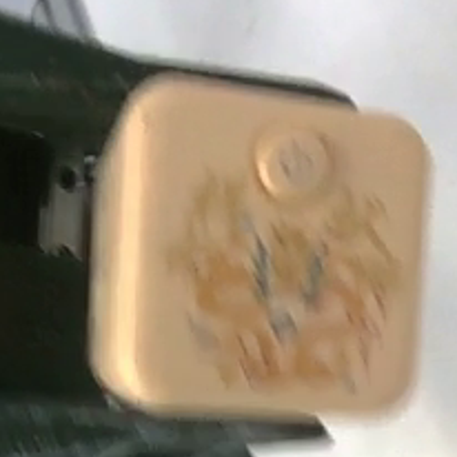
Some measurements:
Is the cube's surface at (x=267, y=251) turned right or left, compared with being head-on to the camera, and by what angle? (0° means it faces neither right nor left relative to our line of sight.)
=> right by 11°
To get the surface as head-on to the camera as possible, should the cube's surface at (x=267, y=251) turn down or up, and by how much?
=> turn it down by 9°
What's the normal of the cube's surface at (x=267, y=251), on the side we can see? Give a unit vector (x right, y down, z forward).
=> x=0.15, y=-0.17, z=-0.97
